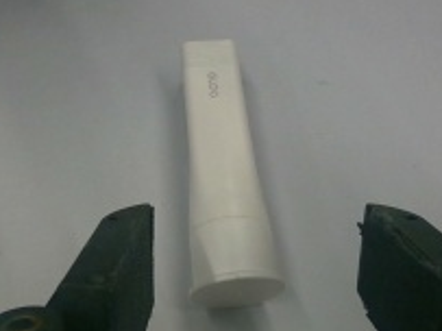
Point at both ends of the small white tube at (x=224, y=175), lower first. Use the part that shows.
(x=243, y=305) and (x=204, y=39)

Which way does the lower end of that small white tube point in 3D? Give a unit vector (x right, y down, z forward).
[0.12, 0.83, -0.54]

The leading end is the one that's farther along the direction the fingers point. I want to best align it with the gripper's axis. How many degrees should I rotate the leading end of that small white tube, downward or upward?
turn it downward by 45 degrees

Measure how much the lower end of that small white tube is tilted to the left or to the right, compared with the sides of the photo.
to the right by 8 degrees

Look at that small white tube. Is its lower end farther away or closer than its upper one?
closer

